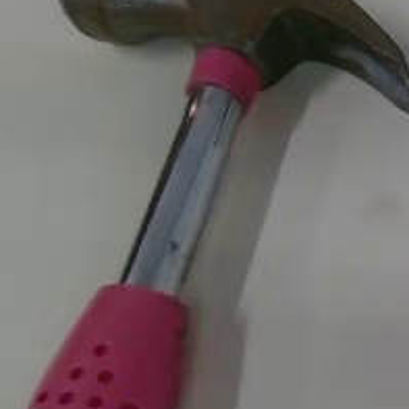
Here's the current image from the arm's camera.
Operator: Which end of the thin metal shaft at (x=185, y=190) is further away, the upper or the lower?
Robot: Upper
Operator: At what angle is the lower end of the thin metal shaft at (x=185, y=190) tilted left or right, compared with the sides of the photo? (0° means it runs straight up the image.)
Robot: Left by 20 degrees
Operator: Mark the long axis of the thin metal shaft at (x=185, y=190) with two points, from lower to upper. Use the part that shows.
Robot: (x=150, y=290) and (x=222, y=89)
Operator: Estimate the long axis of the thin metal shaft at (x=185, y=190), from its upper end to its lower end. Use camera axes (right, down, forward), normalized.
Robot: [-0.30, 0.83, -0.46]
